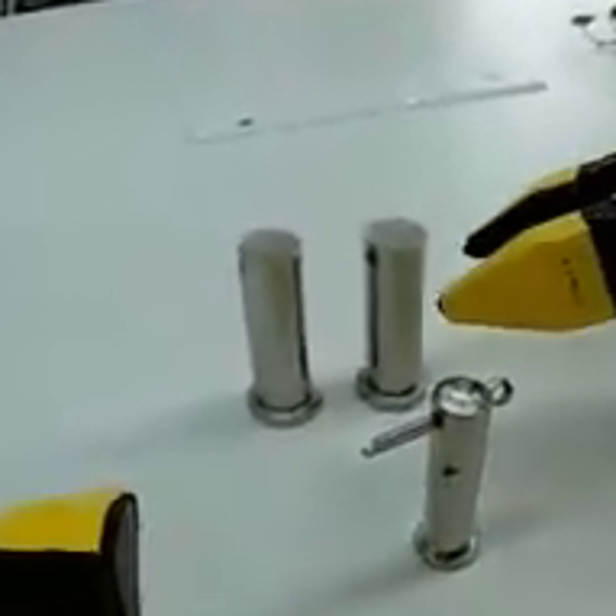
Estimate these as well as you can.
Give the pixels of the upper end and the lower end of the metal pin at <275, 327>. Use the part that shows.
<267, 229> and <286, 425>

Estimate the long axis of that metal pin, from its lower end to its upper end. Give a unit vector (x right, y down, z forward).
(-0.05, -0.82, -0.57)

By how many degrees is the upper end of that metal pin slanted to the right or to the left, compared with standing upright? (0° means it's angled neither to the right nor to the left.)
0 degrees.

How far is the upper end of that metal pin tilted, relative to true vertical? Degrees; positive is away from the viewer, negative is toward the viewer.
1

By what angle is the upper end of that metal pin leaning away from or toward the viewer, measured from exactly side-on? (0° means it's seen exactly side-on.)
37 degrees toward.

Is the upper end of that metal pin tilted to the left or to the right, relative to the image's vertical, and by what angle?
6 degrees left.

